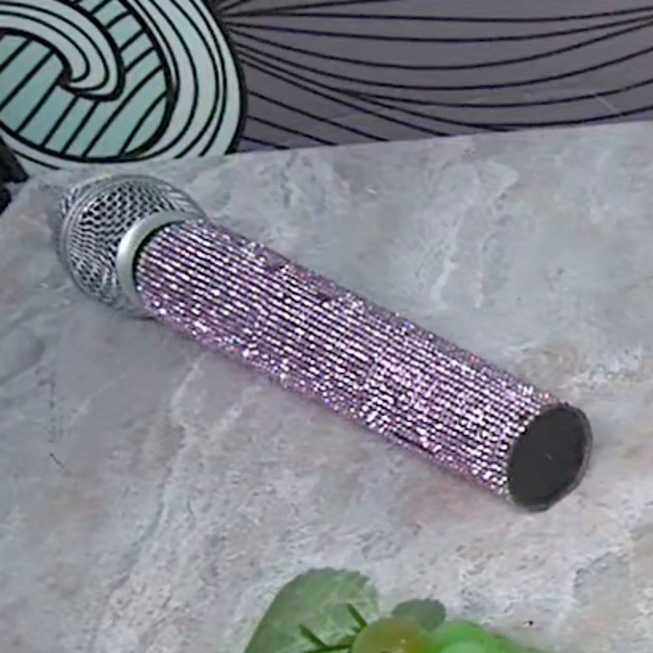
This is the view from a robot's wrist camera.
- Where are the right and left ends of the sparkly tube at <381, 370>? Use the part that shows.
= <581, 472> and <135, 245>
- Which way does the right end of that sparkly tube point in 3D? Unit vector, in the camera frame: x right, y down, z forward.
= x=0.58, y=0.30, z=-0.76
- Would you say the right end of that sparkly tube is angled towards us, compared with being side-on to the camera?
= Yes
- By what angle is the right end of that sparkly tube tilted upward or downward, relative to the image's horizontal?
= Downward by 27°
